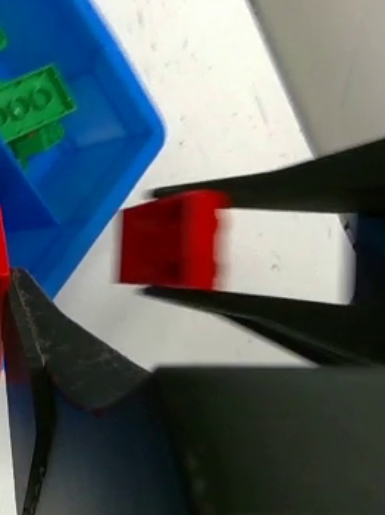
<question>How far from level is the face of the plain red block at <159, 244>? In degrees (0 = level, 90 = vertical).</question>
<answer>82 degrees</answer>
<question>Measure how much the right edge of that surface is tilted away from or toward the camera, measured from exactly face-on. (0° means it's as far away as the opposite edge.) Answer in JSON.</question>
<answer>{"direction": "toward", "degrees": 46}</answer>
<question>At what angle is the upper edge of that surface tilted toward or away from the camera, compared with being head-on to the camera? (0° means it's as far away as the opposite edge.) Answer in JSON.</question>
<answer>{"direction": "away", "degrees": 1}</answer>
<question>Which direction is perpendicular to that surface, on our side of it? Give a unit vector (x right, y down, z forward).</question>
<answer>(-0.68, 0.00, -0.73)</answer>
